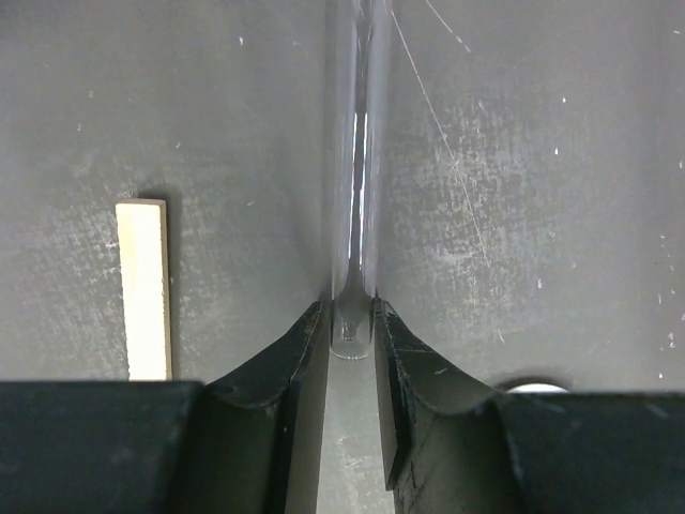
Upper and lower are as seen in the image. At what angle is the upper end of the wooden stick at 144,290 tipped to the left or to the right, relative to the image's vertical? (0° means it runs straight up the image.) 3 degrees to the left
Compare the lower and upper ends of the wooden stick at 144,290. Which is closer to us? The upper end
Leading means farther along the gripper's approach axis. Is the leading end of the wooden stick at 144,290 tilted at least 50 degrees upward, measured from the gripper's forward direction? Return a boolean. True
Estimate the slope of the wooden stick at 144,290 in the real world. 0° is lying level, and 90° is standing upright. 2 degrees
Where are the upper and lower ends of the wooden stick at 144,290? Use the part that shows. 140,199 and 149,382
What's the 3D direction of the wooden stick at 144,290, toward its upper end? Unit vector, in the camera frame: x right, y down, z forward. (0.10, -0.94, -0.31)
